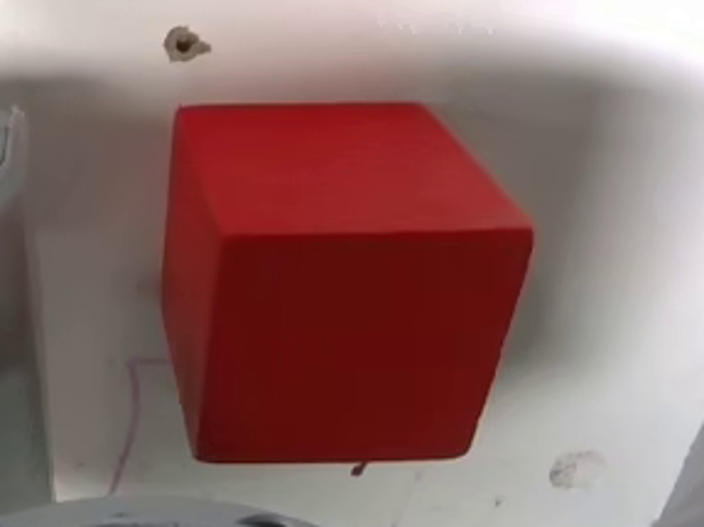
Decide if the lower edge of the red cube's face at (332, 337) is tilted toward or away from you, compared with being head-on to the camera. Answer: Away.
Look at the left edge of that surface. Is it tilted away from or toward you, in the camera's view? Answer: Toward.
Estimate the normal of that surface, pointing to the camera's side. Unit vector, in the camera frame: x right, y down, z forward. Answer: x=0.29, y=0.51, z=-0.81
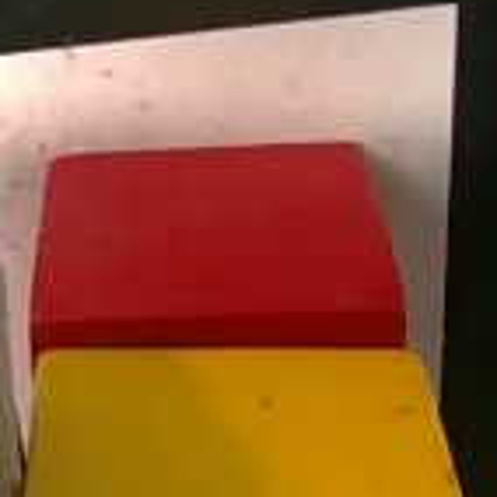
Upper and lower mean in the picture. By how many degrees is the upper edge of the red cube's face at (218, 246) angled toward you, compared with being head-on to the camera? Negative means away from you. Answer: -59
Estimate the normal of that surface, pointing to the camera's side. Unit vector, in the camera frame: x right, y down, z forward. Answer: x=0.00, y=-0.86, z=-0.51
